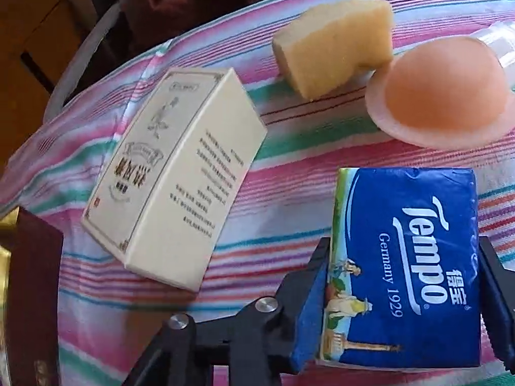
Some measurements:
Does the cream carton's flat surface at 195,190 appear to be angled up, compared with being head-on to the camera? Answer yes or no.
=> No
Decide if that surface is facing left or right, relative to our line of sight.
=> Right
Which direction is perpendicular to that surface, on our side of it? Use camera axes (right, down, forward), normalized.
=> (0.80, 0.23, -0.56)
